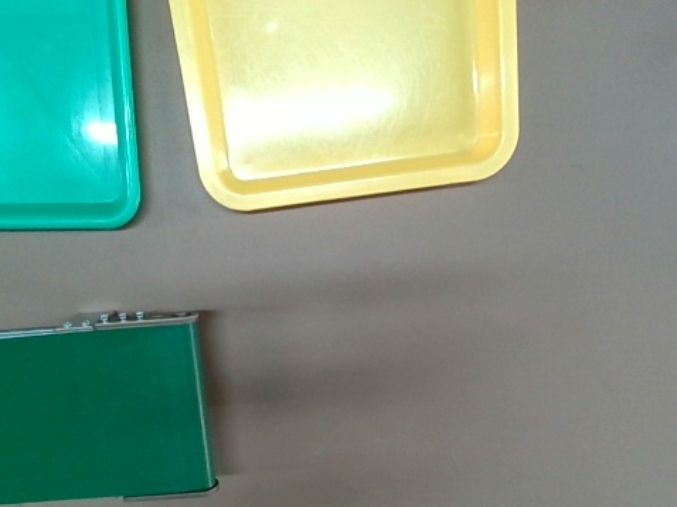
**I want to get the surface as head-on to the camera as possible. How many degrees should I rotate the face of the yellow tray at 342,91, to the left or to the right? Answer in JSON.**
{"turn": "left", "degrees": 6}

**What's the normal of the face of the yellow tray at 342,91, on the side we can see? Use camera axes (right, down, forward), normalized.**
x=0.10, y=0.11, z=-0.99

